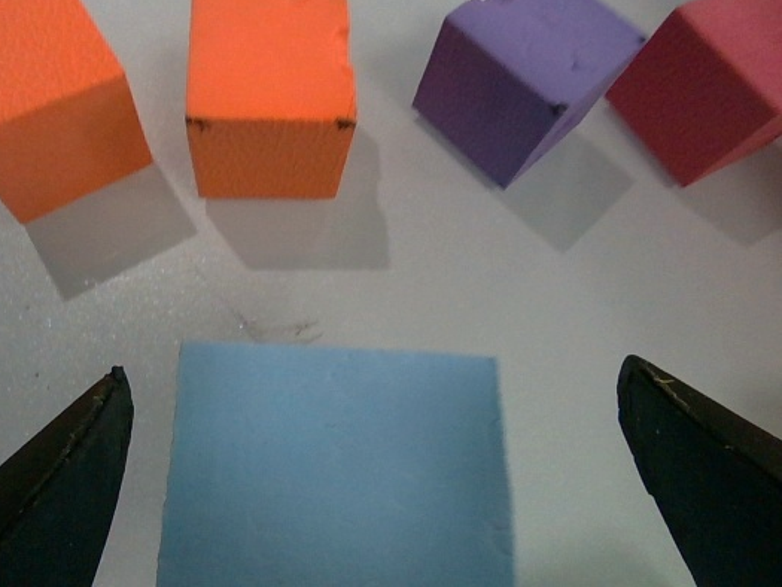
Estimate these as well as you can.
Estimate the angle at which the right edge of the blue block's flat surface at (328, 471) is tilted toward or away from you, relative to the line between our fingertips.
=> Away by 3°
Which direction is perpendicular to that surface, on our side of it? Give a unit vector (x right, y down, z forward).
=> x=0.20, y=-0.34, z=-0.92
